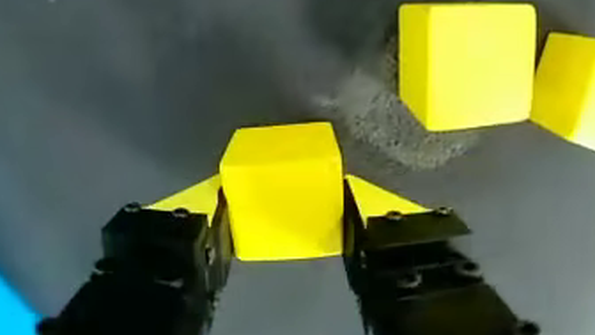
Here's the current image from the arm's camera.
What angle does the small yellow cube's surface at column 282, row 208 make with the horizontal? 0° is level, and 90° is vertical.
2°

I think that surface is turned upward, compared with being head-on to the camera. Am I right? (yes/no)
no

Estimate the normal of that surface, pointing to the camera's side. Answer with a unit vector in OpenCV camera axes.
x=0.01, y=0.43, z=-0.90

